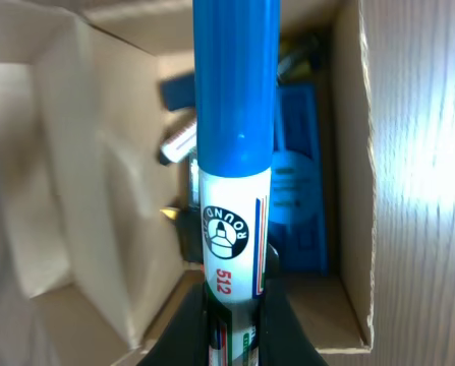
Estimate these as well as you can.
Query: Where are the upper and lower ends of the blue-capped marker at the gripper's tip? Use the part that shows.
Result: (233, 0) and (234, 365)
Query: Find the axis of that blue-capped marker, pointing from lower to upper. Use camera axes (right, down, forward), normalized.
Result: [-0.01, -0.93, -0.36]
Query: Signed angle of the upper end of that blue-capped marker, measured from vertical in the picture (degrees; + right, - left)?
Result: 0
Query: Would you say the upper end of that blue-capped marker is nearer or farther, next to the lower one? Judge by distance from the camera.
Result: Nearer.
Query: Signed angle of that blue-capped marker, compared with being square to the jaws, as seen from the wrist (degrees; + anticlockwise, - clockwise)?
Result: 1
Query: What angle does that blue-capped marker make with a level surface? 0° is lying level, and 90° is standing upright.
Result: 10°.
